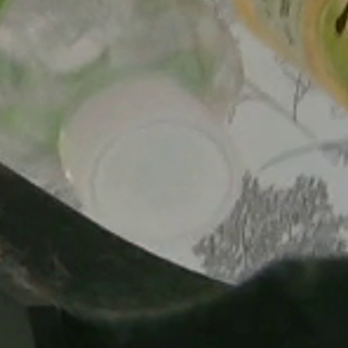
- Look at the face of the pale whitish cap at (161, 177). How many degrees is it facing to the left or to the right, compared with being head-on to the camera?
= Right by 14 degrees.
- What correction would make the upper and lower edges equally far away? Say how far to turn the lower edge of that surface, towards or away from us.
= Turn it towards us by 29 degrees.
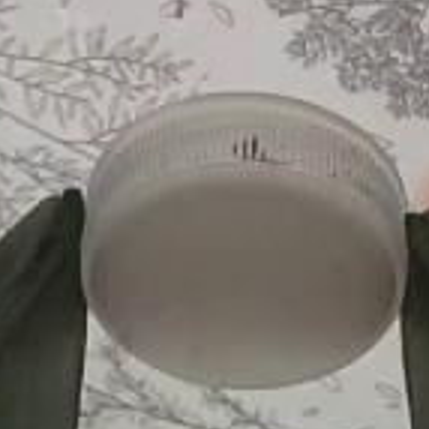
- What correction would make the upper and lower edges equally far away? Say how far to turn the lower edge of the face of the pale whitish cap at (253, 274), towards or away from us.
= Turn it towards us by 41 degrees.
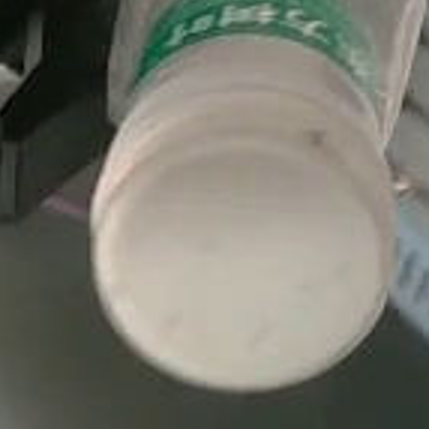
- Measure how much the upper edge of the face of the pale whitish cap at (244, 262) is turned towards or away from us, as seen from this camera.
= Towards by 30 degrees.
